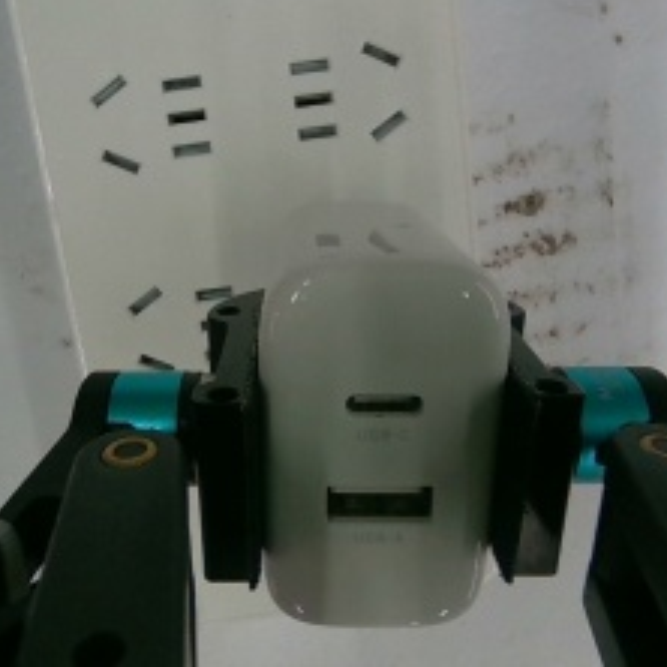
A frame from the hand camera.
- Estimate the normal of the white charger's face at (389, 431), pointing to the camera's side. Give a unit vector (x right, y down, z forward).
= (0.08, 0.30, -0.95)
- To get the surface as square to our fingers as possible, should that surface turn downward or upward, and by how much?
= Turn it down by 3°
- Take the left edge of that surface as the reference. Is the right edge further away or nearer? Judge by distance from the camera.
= Further away
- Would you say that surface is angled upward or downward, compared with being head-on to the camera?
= Down
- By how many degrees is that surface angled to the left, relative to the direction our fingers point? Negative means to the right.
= -1
